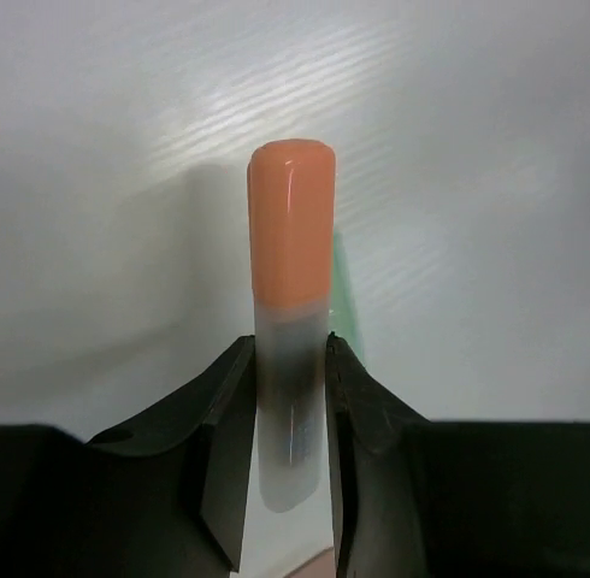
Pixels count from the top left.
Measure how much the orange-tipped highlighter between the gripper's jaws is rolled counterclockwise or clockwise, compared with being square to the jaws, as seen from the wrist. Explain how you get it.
Ends: upper (291, 139); lower (290, 511)
Axis, lower to upper (right, down, forward): (0.00, -0.92, -0.39)
Fingers: (0.01, -0.76, 0.65)
Result: 2 deg clockwise.

